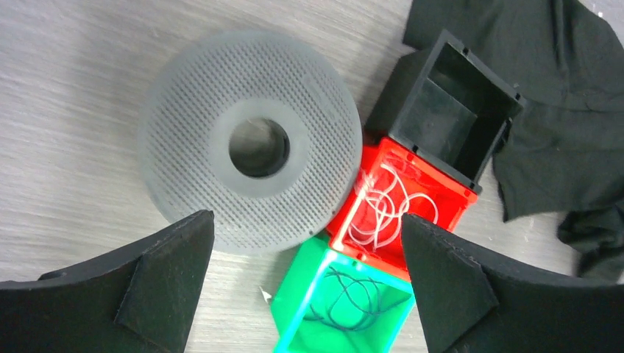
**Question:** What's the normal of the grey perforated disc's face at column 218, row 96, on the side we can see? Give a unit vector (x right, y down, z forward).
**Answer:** [0.32, 0.18, -0.93]

